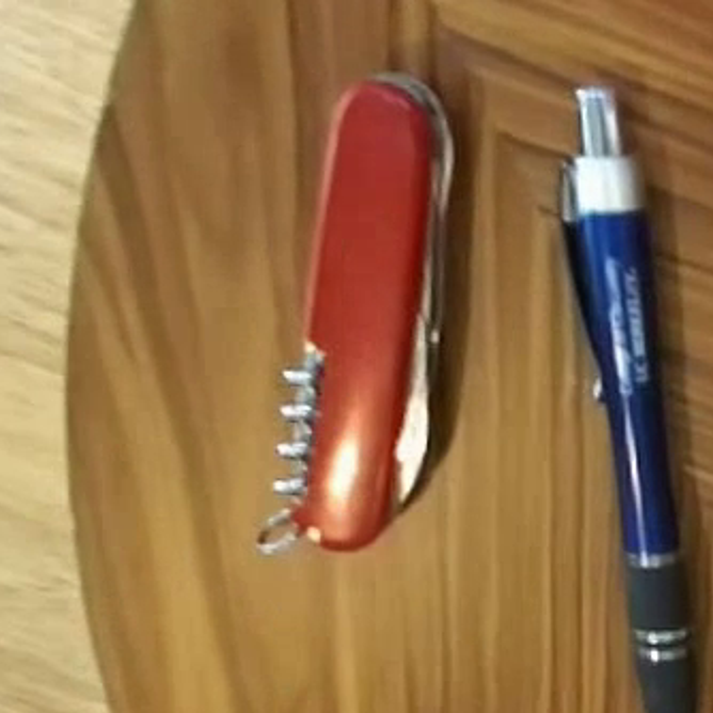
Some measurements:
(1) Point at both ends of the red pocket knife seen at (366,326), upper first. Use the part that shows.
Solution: (397,73) and (337,564)
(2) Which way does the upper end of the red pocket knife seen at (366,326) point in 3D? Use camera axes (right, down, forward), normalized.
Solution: [0.15, -0.93, -0.33]
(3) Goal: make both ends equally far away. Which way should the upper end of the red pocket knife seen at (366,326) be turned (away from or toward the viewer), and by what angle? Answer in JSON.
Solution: {"turn": "away", "degrees": 19}
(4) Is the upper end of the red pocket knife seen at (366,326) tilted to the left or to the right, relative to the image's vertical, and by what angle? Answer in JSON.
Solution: {"direction": "right", "degrees": 7}
